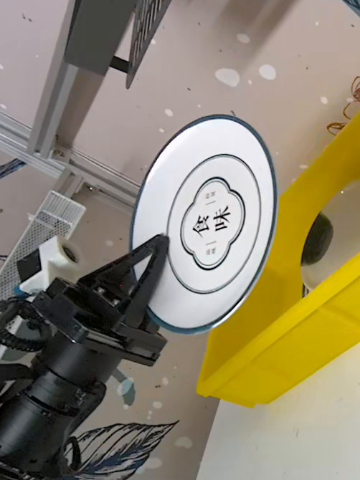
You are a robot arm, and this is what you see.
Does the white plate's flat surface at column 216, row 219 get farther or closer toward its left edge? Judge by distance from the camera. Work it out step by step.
Normal (right, down, forward): [-0.71, -0.22, -0.67]
Result: farther
